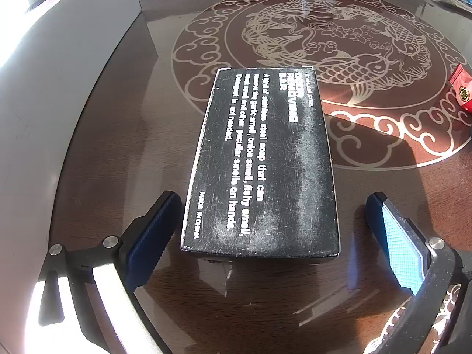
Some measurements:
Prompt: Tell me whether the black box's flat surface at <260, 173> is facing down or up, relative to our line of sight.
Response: up

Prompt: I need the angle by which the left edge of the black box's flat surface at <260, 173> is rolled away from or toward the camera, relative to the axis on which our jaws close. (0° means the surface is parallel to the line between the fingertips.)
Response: 1 degree away

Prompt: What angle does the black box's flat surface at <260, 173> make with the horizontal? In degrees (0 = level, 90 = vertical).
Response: 1 degree

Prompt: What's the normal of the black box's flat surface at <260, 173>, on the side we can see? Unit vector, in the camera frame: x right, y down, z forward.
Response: [-0.13, -0.44, -0.89]

